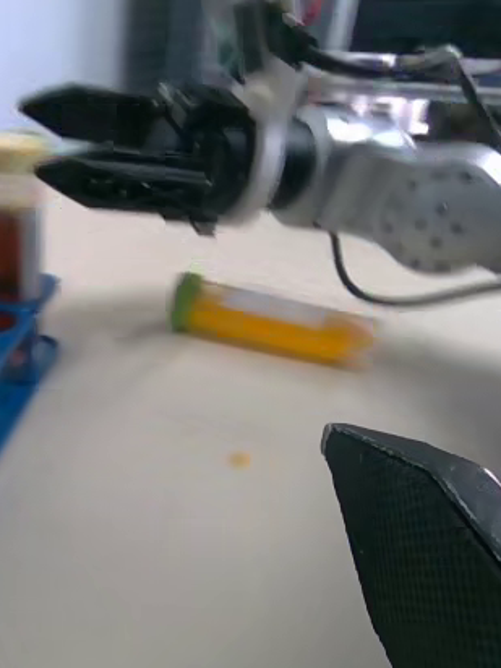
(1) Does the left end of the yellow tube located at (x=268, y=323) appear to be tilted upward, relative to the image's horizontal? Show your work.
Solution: Ends: left (x=172, y=301); right (x=371, y=348)
Result: Yes
